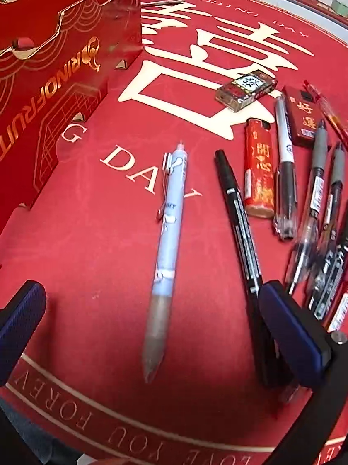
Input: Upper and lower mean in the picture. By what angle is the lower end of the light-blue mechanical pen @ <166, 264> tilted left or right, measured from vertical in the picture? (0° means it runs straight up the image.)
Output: Left by 7 degrees.
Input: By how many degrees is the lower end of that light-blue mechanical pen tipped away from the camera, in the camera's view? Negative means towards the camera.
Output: -17
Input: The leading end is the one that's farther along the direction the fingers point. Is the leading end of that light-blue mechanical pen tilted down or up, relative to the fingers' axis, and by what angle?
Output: Up by 50 degrees.
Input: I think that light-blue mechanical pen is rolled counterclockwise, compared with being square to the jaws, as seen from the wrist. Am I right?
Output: No.
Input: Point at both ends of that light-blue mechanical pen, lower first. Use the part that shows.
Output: <149, 382> and <179, 144>
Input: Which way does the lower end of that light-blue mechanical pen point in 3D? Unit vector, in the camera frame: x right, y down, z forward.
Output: (-0.11, 0.93, -0.35)
